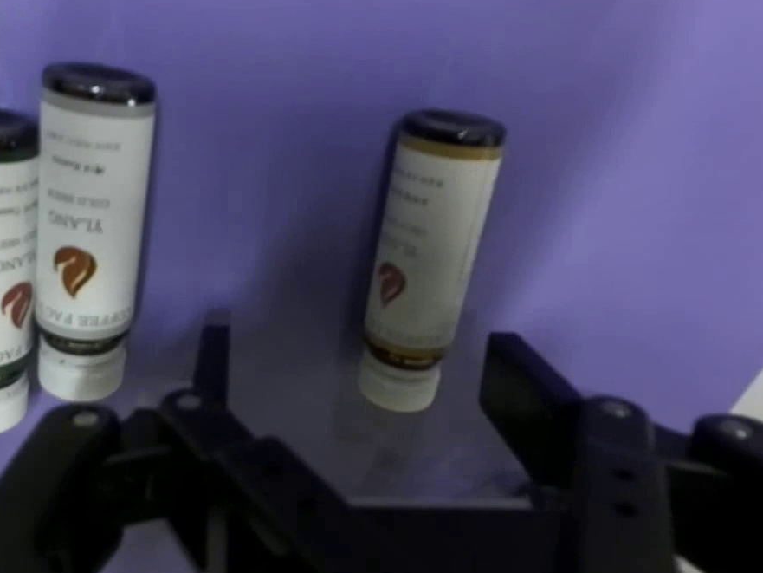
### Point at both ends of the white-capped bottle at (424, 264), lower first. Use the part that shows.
(392, 410) and (458, 111)

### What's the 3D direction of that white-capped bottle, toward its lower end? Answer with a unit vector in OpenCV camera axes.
[-0.17, 0.90, 0.40]

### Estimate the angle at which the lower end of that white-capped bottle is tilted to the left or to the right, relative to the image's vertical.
To the left by 13 deg

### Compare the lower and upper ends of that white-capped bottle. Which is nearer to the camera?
The upper end

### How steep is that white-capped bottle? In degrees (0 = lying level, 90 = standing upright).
2 deg

